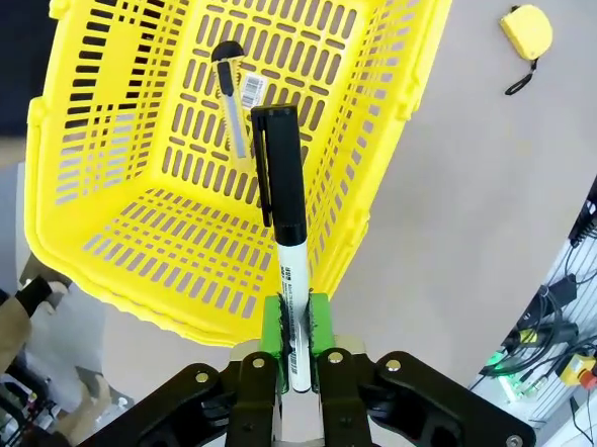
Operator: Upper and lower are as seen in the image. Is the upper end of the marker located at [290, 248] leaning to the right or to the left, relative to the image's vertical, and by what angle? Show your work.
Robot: Ends: upper [274, 105]; lower [306, 391]
Result: 6° left
